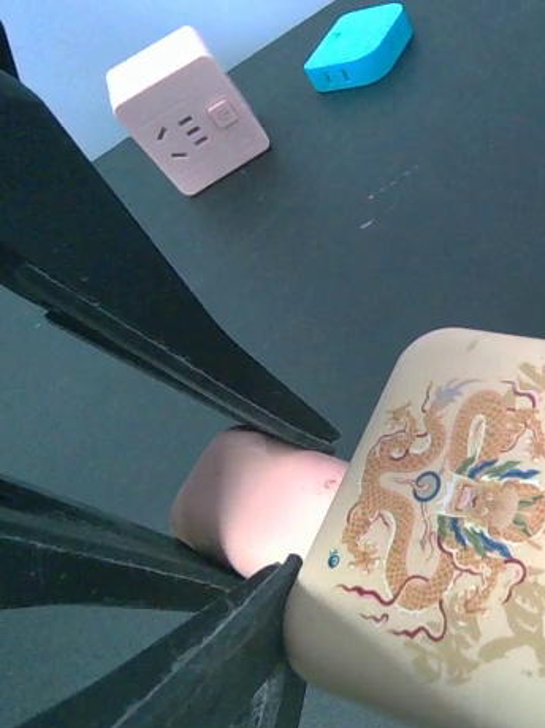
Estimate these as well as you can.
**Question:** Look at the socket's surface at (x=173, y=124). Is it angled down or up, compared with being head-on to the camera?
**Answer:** Down.

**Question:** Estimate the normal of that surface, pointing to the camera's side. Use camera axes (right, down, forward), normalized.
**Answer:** [0.24, 0.60, -0.76]

